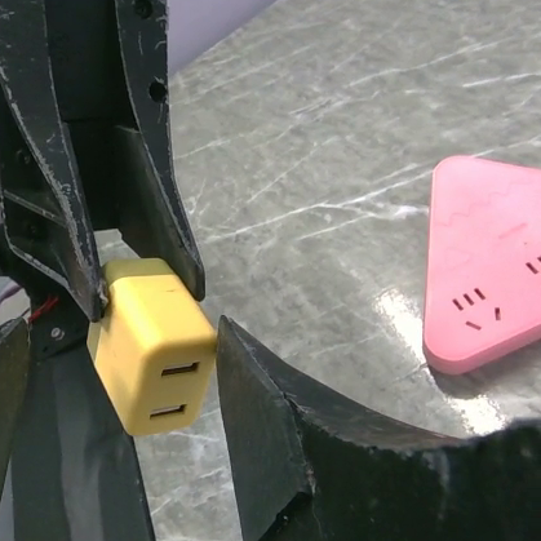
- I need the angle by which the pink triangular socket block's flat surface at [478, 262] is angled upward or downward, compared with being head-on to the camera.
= up by 24°
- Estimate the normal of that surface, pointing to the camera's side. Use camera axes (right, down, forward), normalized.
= [-0.26, -0.40, -0.88]
